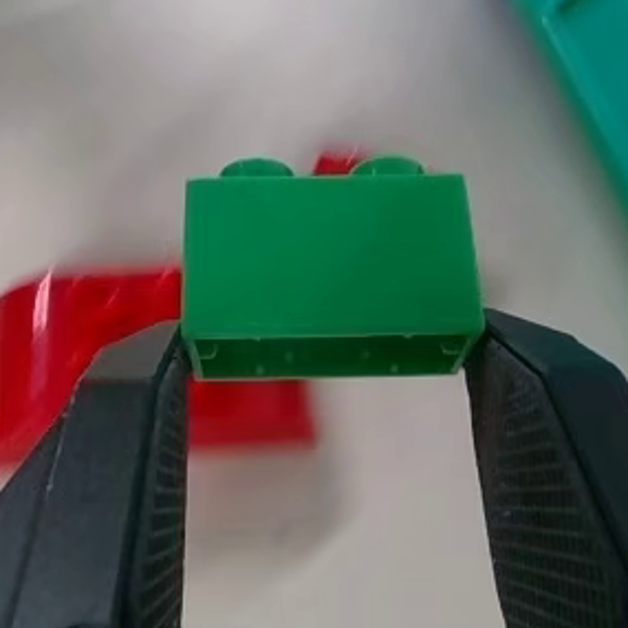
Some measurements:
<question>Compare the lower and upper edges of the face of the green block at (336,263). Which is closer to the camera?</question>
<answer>The lower edge.</answer>
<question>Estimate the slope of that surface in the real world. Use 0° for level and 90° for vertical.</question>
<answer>16°.</answer>
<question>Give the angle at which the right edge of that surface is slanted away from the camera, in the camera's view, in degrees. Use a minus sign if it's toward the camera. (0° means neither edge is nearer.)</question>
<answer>3</answer>
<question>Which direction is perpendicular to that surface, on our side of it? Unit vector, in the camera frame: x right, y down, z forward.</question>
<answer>x=0.02, y=-0.27, z=-0.96</answer>
